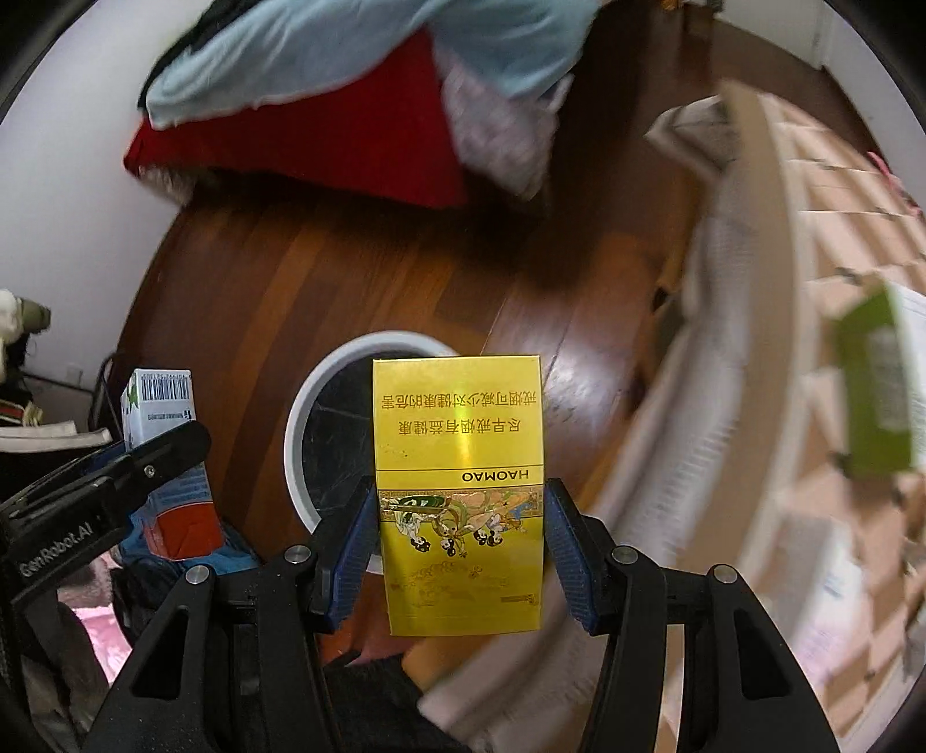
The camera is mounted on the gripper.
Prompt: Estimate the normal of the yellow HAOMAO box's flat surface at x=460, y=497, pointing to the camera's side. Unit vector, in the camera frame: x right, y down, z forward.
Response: (0.00, -0.13, -0.99)

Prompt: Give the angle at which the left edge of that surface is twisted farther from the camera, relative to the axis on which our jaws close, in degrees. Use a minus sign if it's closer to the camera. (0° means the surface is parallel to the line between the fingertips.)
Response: 0

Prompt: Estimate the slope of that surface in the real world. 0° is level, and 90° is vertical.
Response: 15 degrees

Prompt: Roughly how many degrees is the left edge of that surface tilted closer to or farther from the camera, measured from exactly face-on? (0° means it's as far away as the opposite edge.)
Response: 0 degrees

